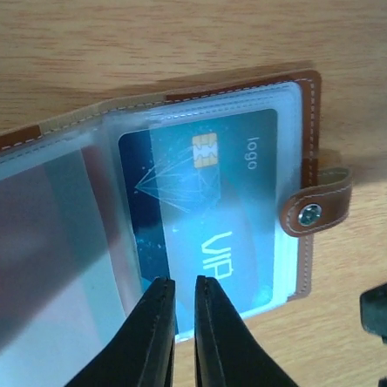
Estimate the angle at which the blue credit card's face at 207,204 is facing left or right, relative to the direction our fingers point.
Right by 18°
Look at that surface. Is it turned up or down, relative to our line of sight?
Down
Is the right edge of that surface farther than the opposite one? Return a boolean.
True
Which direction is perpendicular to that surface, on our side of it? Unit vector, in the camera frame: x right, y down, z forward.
(0.32, 0.40, -0.86)
